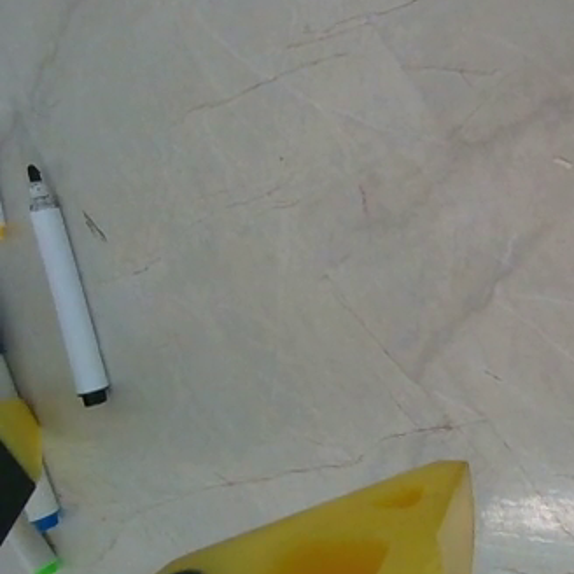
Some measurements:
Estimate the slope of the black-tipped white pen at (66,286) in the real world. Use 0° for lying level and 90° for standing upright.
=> 0°
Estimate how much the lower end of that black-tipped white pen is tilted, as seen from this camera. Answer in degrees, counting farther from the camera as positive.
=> 1
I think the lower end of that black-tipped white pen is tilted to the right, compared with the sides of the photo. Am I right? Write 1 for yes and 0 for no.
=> 1
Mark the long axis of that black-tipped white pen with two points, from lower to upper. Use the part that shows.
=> (98,404) and (32,164)
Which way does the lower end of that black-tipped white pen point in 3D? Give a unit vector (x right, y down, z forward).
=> [0.23, 0.97, 0.08]
